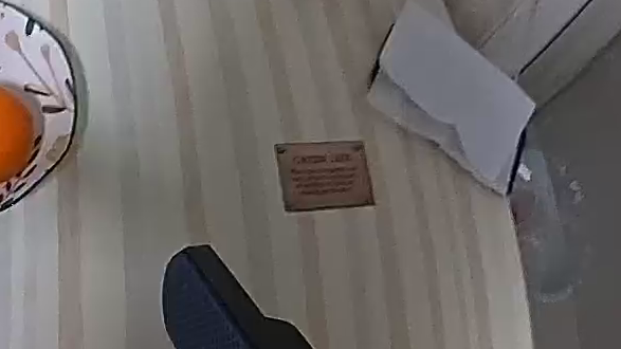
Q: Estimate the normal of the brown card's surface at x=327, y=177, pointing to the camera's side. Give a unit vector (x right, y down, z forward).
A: [0.41, -0.37, -0.84]
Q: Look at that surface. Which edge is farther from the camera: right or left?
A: the right edge
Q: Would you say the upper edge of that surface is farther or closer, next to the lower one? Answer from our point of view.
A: farther
